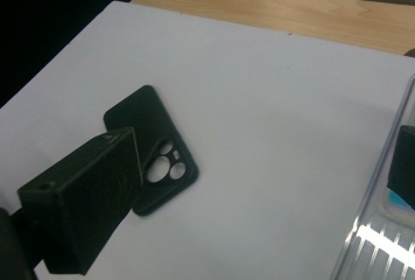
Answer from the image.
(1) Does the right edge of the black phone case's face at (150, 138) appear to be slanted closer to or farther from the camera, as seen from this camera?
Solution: closer to the camera
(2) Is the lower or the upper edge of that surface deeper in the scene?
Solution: the upper edge
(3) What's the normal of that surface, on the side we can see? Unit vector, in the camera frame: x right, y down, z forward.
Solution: (-0.42, -0.46, -0.78)
